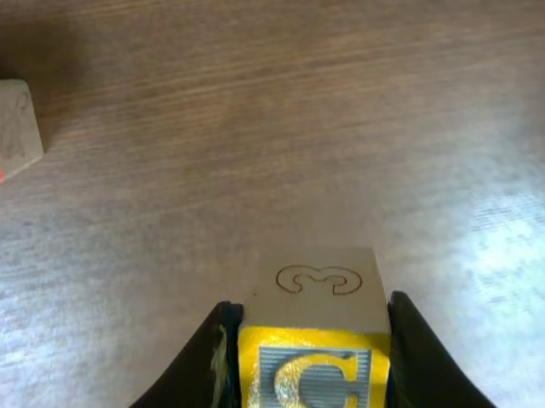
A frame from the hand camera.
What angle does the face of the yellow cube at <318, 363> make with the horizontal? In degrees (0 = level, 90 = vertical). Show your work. Normal (right, down, forward): (-0.10, 0.35, -0.93)
Up: (0.04, 0.37, -0.93)
Result: 8 degrees
